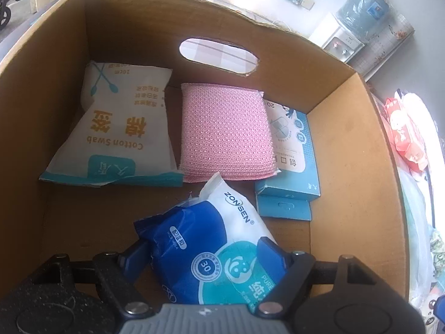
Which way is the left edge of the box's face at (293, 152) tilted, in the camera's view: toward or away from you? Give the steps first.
Normal (right, down, forward): [0.35, -0.37, -0.86]
Result: toward
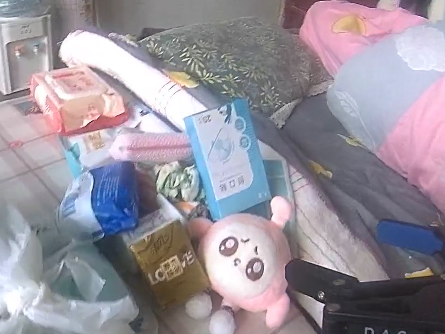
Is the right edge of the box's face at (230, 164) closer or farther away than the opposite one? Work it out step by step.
Normal (right, down, forward): [0.54, 0.03, -0.84]
Result: farther away
